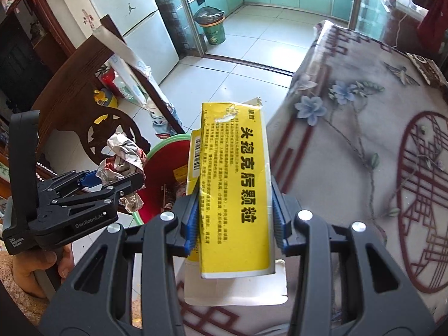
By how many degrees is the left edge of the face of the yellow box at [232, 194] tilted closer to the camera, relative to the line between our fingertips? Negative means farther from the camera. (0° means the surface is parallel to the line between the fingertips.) 5
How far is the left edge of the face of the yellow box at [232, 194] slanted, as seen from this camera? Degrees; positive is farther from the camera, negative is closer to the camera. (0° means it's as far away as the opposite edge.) -4
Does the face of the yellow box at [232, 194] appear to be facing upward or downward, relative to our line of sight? Up.
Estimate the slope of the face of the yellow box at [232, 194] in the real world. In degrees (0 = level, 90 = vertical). 13 degrees.
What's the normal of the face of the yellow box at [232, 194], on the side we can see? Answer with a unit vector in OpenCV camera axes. x=0.02, y=-0.28, z=-0.96
